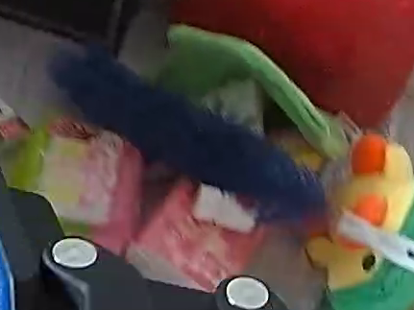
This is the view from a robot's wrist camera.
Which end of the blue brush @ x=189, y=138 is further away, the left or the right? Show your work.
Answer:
Ends: right x=323, y=212; left x=52, y=64
Axis, left to right (right, down, forward): [0.81, 0.45, -0.38]
Result: left
